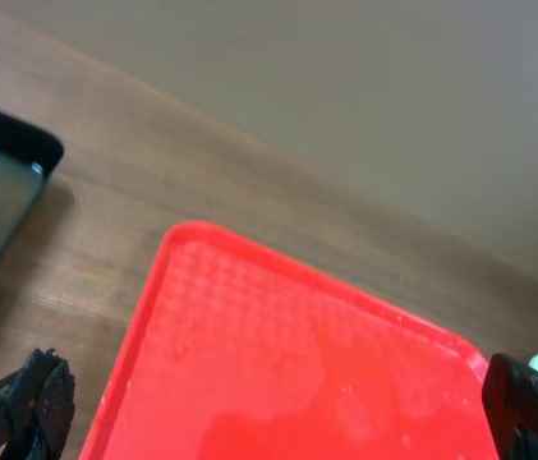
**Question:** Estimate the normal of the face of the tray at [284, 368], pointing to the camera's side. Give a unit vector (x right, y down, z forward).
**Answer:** (0.49, -0.66, -0.57)

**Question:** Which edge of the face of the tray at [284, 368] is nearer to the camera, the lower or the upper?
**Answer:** Lower

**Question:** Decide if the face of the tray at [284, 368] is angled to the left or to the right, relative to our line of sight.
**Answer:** Right

